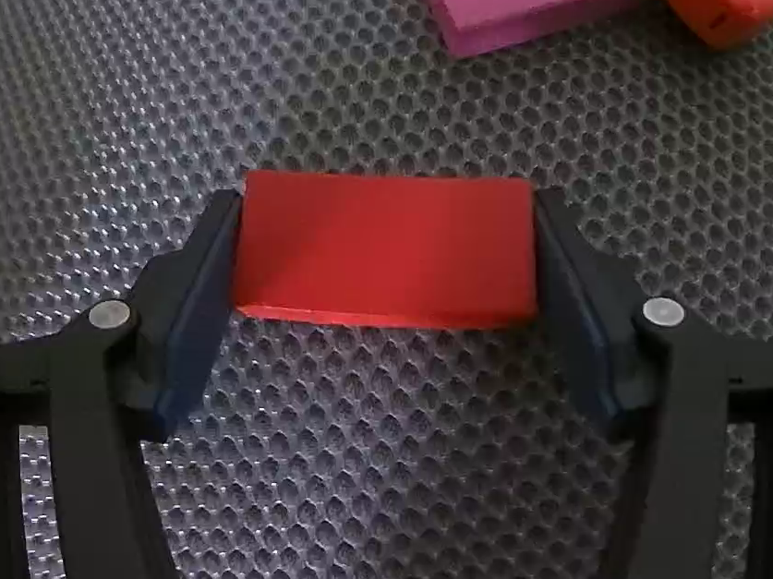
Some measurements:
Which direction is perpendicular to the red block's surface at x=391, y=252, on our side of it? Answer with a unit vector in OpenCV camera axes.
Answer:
x=-0.02, y=-0.02, z=-1.00
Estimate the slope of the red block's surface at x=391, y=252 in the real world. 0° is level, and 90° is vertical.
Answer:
8°
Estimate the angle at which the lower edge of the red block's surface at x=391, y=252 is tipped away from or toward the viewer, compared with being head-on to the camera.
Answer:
5° toward the viewer
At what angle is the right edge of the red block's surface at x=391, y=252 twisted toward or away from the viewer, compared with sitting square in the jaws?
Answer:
2° toward the viewer
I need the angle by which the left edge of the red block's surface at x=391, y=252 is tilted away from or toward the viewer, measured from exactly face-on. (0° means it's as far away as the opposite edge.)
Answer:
1° away from the viewer
